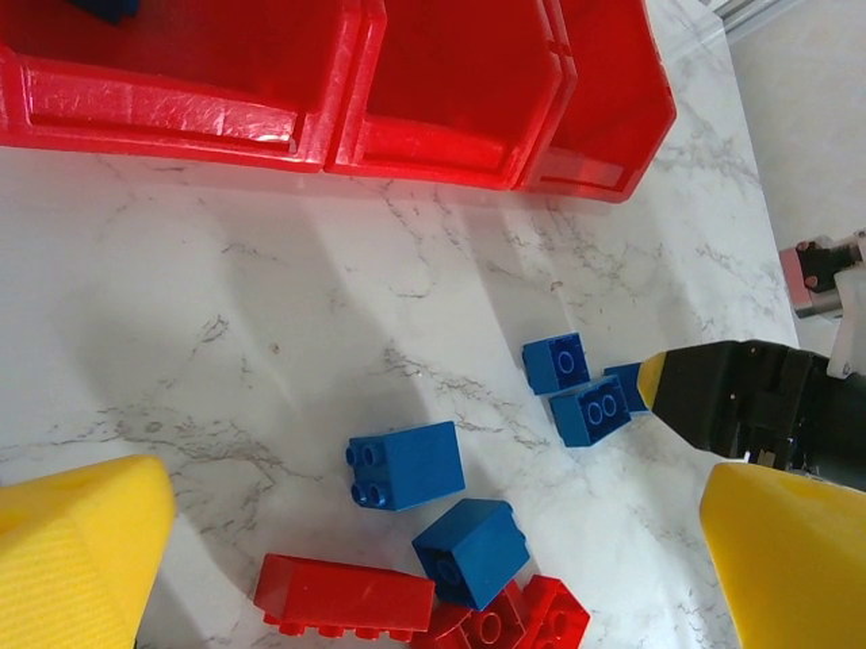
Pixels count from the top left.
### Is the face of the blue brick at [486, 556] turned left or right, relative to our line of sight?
Right

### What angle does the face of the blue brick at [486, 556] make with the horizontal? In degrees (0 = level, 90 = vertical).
1 deg

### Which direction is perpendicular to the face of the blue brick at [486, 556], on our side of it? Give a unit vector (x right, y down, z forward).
(0.59, -0.22, -0.78)

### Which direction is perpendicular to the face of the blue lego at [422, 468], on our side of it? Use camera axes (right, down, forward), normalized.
(0.59, -0.22, -0.77)

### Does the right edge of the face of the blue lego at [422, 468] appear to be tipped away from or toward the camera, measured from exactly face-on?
Away

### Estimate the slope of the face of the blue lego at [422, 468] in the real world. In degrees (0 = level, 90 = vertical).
1 deg

